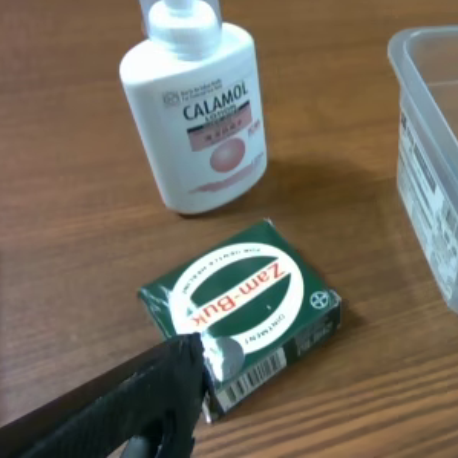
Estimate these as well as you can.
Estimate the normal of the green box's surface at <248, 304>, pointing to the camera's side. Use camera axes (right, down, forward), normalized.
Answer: x=-0.18, y=-0.60, z=-0.78
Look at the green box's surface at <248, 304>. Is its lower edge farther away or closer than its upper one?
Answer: closer
